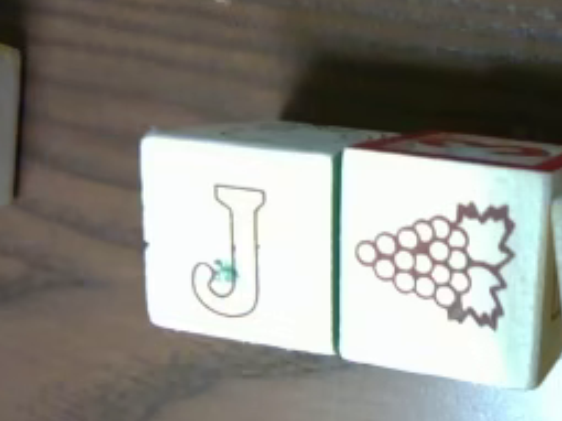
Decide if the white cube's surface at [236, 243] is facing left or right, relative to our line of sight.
left
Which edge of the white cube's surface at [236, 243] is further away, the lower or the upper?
lower
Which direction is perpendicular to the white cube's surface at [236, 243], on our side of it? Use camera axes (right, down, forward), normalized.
(-0.57, 0.17, -0.80)
